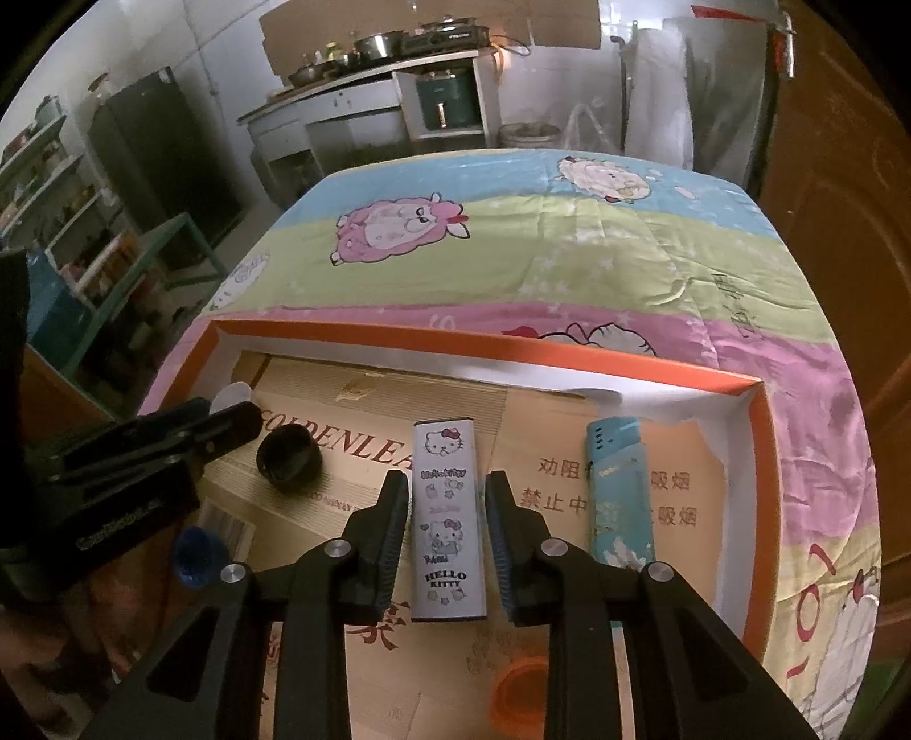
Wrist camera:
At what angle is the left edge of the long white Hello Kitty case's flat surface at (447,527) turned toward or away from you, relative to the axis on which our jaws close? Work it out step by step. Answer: Normal (right, down, forward): x=-0.16, y=-0.64, z=-0.75
Line between the fingertips: x=1.00, y=0.00, z=0.02
Result: away by 10 degrees
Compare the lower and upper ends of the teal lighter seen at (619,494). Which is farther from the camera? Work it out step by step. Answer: Ends: lower (623,572); upper (610,417)
Axis, upper to lower (right, down, forward): x=-0.09, y=0.79, z=-0.61
Result: upper
